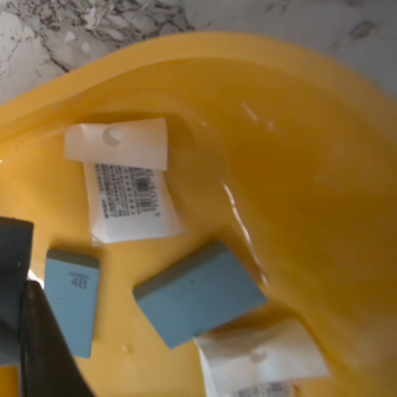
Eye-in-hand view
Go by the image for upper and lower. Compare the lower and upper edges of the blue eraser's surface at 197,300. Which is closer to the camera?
Upper.
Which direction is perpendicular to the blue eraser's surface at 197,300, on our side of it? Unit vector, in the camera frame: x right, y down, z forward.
(0.35, 0.29, -0.89)
